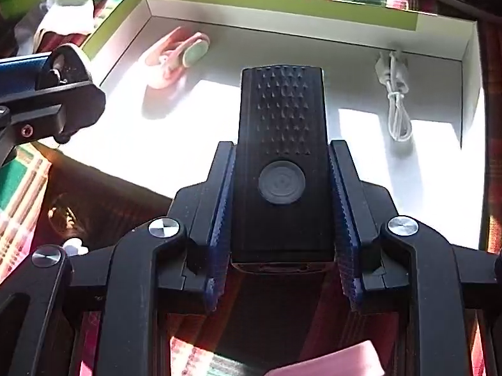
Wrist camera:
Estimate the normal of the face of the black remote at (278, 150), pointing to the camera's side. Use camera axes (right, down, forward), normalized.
(-0.12, -0.27, -0.95)
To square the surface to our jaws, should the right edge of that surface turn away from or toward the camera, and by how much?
Turn it 4° away from the camera.
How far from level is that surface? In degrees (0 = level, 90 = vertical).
9°.
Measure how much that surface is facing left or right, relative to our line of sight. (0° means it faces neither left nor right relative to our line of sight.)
3° left.
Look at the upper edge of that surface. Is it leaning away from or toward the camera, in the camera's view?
Away from the camera.
